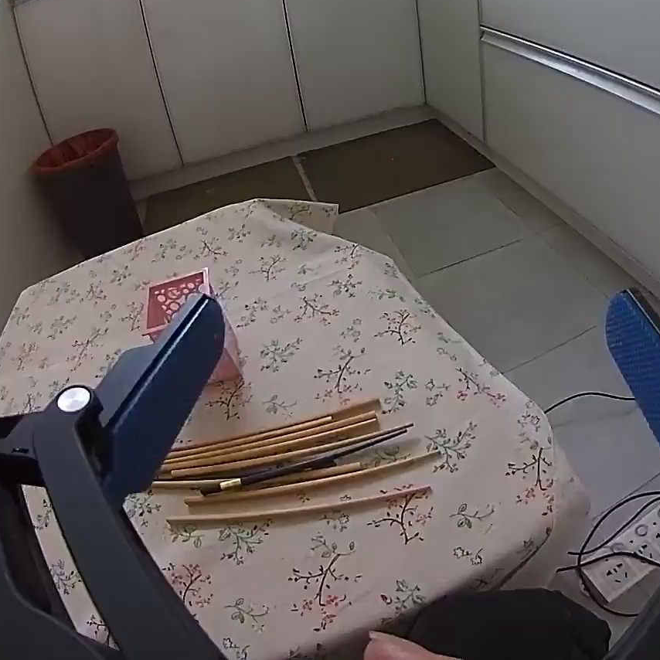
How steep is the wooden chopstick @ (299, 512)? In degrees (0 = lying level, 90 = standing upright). 1°
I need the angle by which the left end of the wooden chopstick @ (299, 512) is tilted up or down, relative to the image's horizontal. 7° down
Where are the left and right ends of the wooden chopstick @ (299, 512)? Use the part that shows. (166, 520) and (430, 487)
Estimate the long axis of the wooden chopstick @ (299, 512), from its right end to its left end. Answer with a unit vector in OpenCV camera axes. x=-0.98, y=0.20, z=0.07
